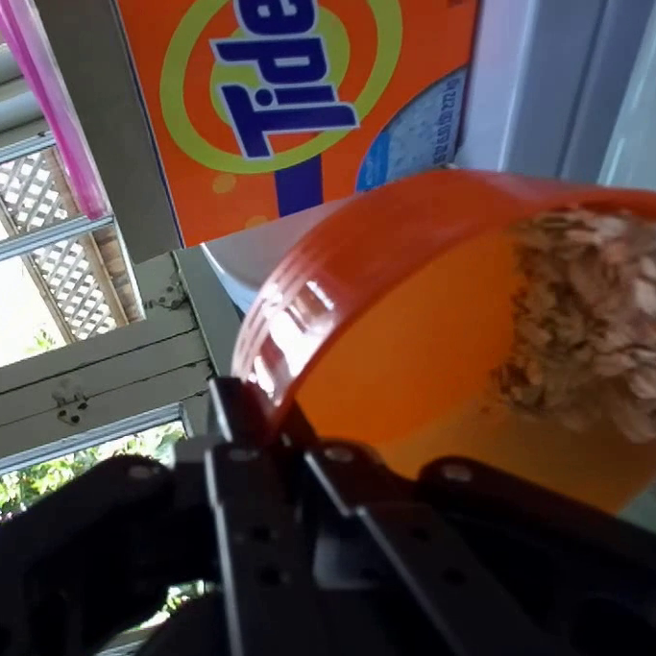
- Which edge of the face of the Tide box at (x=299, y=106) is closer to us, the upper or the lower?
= Upper
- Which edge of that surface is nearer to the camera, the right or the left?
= Left
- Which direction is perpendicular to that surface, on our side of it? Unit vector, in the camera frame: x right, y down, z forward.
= x=0.32, y=0.78, z=-0.54
